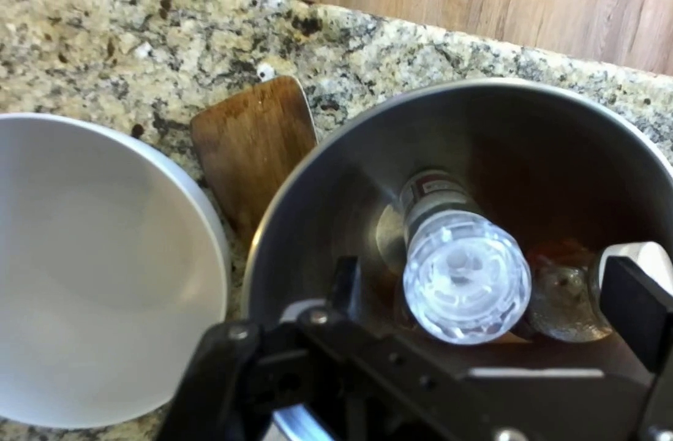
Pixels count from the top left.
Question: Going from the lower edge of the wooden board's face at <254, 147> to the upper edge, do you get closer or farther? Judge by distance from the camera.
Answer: Closer

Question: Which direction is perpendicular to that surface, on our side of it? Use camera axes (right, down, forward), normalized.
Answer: [-0.02, 0.38, -0.93]

